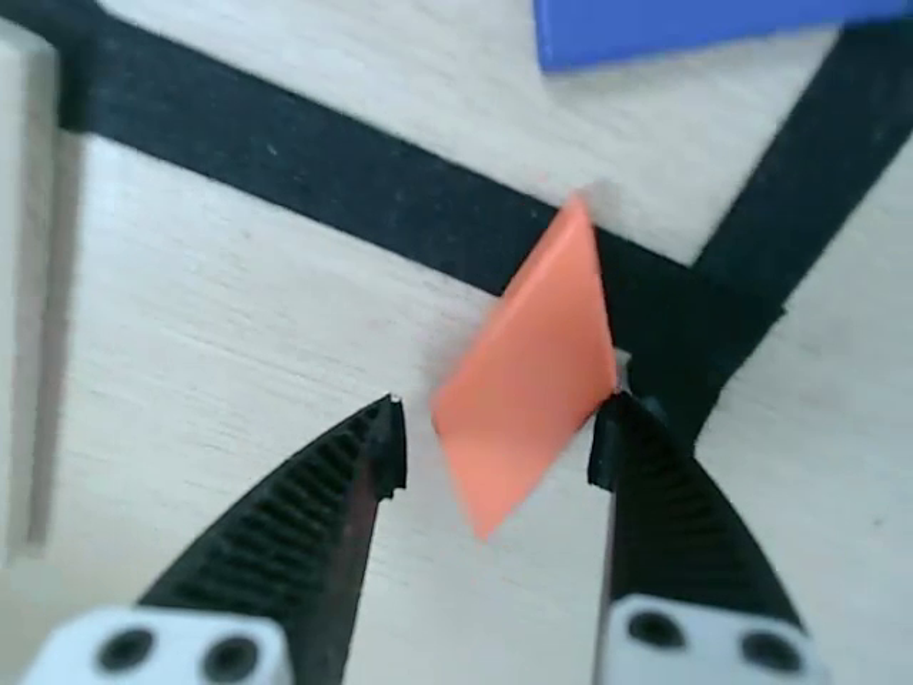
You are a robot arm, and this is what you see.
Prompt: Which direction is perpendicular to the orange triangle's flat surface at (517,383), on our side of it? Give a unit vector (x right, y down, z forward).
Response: x=-0.10, y=0.50, z=-0.86

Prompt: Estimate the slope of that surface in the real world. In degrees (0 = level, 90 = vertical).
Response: 3°

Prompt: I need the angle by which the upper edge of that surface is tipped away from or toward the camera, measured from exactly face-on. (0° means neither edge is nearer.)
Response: 34° toward the camera

